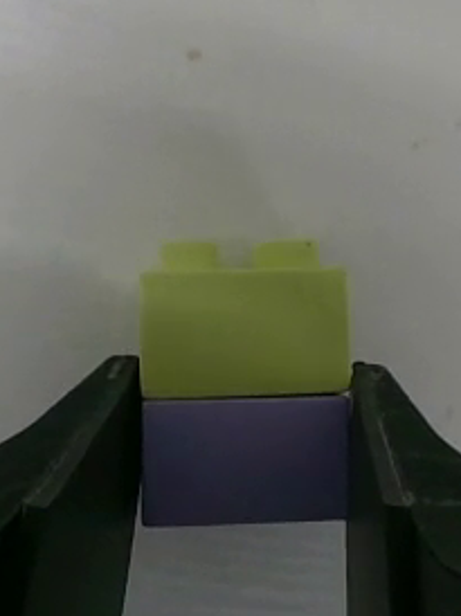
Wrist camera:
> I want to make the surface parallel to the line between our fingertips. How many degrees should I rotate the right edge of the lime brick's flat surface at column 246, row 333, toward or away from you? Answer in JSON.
{"turn": "toward", "degrees": 6}
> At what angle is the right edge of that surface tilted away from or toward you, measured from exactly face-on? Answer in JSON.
{"direction": "away", "degrees": 5}
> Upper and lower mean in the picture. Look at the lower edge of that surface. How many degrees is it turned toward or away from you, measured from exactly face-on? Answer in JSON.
{"direction": "away", "degrees": 3}
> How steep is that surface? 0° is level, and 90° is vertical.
9 degrees
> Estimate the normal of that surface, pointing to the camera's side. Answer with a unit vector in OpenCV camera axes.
x=0.06, y=0.02, z=-1.00
